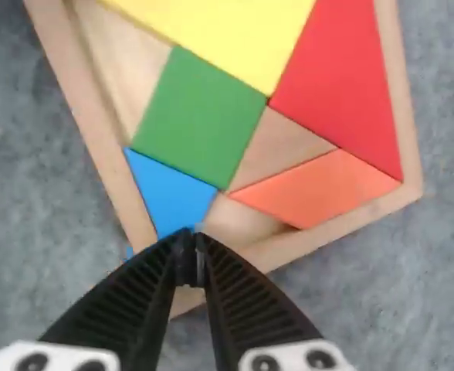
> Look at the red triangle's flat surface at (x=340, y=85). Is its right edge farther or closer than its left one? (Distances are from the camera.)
farther
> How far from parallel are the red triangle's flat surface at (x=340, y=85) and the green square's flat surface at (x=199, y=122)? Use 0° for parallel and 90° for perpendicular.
1 degree
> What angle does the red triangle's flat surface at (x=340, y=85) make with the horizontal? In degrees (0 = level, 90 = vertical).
0 degrees
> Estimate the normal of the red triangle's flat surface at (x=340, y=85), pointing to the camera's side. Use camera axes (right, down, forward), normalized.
x=0.32, y=0.16, z=-0.93
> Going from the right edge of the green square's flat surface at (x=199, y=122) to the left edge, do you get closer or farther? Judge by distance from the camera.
closer
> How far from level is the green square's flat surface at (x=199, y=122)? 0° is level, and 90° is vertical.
2 degrees
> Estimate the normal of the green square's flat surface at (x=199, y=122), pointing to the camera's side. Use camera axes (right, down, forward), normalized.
x=0.30, y=0.16, z=-0.94
